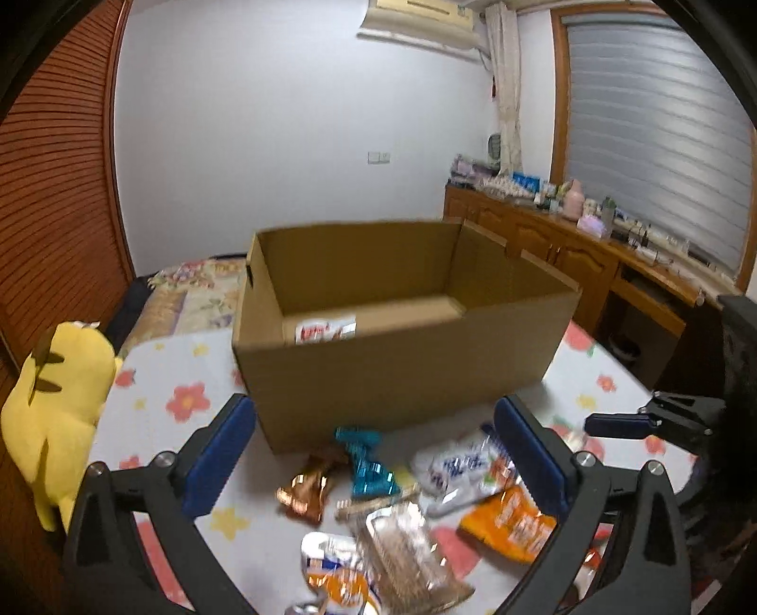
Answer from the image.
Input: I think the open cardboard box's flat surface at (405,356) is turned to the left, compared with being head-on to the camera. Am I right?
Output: no
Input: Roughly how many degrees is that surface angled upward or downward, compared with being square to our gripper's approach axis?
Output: down by 21 degrees
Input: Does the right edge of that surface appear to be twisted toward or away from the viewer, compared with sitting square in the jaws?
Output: away
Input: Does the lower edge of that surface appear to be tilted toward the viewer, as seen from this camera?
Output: no
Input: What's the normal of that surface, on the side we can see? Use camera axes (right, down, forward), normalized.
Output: [0.32, 0.54, -0.77]
